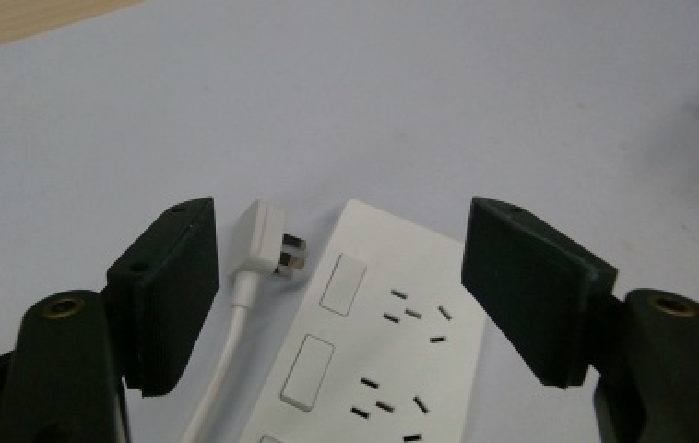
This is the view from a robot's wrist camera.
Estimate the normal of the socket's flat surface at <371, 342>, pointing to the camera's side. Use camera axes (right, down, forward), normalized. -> x=0.17, y=-0.48, z=-0.86
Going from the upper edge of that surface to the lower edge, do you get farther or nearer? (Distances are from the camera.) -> nearer
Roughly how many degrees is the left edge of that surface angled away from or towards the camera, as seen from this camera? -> towards the camera by 13°
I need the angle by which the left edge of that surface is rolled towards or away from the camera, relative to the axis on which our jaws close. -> towards the camera by 6°
